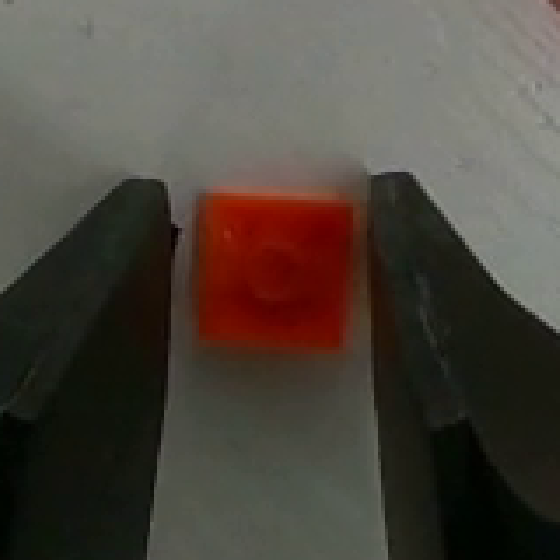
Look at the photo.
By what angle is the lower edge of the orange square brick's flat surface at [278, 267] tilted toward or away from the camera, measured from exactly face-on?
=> 4° away
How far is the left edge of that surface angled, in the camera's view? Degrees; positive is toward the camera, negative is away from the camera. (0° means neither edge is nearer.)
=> -1
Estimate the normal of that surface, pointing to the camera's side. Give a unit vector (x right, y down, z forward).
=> (-0.02, 0.08, -1.00)
